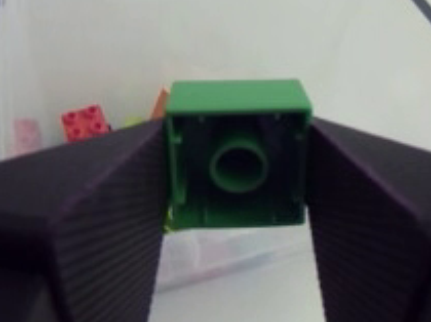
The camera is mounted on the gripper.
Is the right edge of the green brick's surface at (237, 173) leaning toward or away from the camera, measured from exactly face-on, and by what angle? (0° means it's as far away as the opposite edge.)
0 degrees

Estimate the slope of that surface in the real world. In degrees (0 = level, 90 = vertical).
59 degrees

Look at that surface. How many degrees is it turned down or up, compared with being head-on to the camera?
Down by 29 degrees

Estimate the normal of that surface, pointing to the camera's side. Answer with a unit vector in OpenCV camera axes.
x=-0.04, y=0.46, z=-0.89

